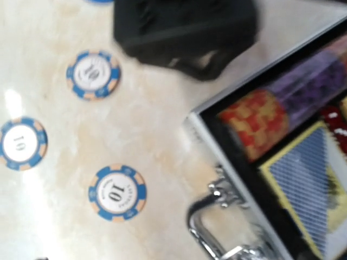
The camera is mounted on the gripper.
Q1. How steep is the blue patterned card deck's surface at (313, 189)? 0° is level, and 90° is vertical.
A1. 0 degrees

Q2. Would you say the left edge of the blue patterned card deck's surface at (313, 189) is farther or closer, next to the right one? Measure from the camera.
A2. Closer

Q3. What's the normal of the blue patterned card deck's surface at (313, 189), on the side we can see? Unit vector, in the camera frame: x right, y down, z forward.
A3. x=0.11, y=-0.22, z=-0.97

